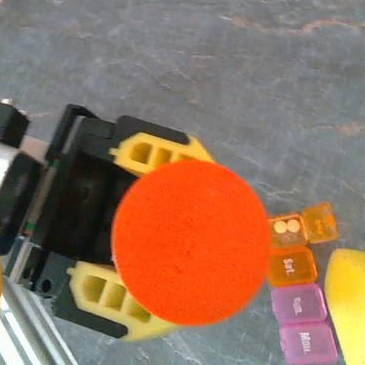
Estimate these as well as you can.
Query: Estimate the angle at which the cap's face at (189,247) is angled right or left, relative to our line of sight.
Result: right by 7 degrees
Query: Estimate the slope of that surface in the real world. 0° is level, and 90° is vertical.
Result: 29 degrees
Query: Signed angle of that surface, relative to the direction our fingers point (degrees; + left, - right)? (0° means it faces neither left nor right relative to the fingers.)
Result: -5
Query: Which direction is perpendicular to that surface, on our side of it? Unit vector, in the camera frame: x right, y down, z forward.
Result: (0.11, -0.14, -0.98)
